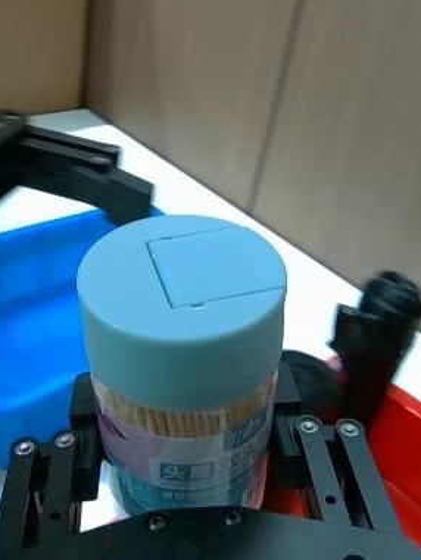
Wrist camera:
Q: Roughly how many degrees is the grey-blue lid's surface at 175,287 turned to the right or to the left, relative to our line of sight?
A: To the right by 1°
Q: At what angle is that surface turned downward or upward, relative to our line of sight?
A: Upward by 50°
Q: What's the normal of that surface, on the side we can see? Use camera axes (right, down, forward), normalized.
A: (0.04, -0.78, -0.63)
